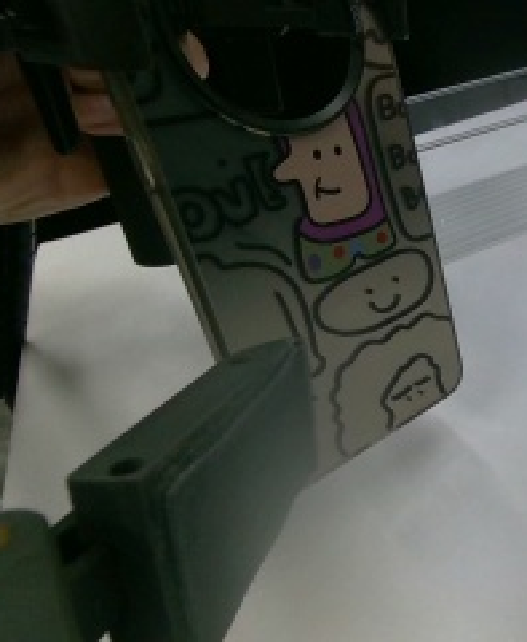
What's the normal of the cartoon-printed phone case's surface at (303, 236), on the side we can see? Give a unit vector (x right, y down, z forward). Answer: x=0.33, y=0.18, z=-0.93
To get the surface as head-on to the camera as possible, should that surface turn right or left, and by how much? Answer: turn it 22 degrees left
